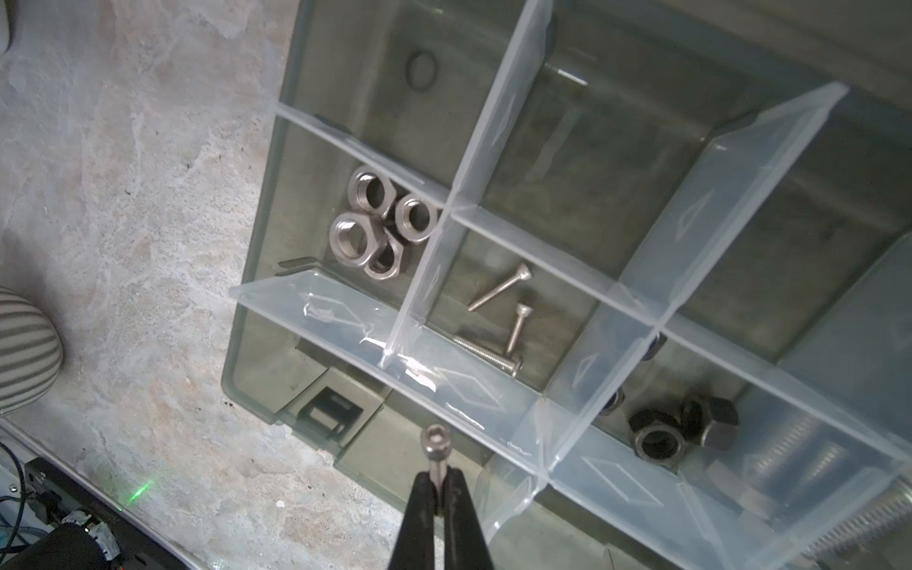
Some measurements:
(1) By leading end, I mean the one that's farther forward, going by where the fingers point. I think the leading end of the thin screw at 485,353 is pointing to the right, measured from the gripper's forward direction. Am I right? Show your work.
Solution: Ends: left 452,337; right 519,370
Axis, right to left (right, down, forward): [-0.91, -0.39, 0.16]
Fingers: [-0.05, -0.39, 0.92]
Result: No.
